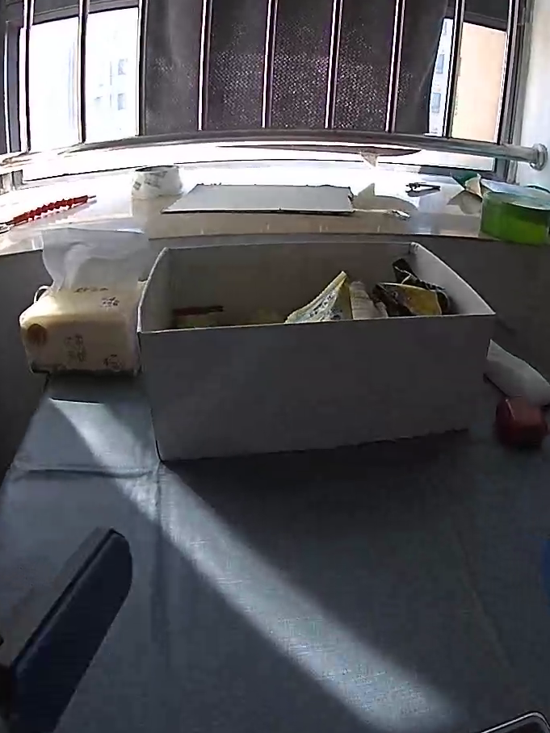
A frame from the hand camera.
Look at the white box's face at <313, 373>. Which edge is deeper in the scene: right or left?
The right edge
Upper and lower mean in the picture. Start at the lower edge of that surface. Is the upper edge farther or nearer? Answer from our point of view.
Nearer
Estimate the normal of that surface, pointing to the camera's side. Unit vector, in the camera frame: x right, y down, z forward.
(0.14, 0.50, -0.86)
